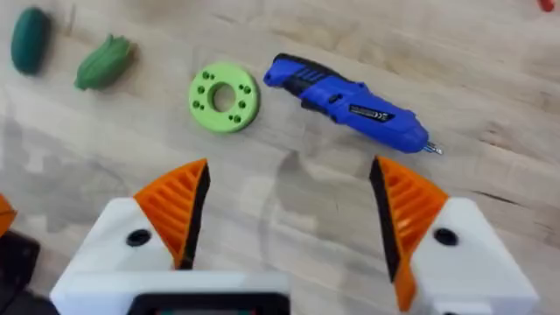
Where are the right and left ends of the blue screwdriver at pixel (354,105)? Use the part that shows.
(442,153) and (272,60)

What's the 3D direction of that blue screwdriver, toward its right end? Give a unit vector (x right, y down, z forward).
x=0.85, y=0.51, z=-0.15

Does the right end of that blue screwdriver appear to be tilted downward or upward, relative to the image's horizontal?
Downward

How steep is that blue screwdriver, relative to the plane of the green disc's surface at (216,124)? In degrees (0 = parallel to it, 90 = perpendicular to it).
2°

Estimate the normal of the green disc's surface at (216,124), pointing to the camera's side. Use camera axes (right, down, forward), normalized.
x=-0.15, y=0.04, z=-0.99

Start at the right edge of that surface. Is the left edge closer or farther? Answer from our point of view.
Farther

